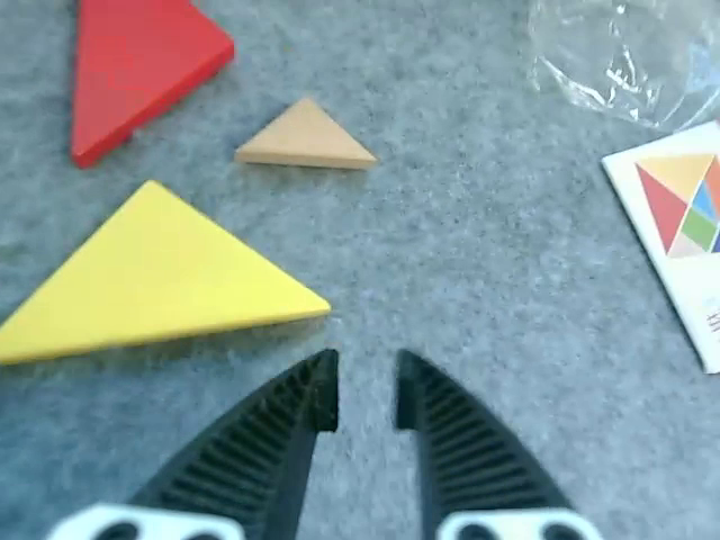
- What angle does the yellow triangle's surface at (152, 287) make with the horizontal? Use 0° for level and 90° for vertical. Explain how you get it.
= Normal (right, down, forward): [0.25, -0.31, -0.92]
Up: [0.26, -0.31, -0.92]
Result: 1°
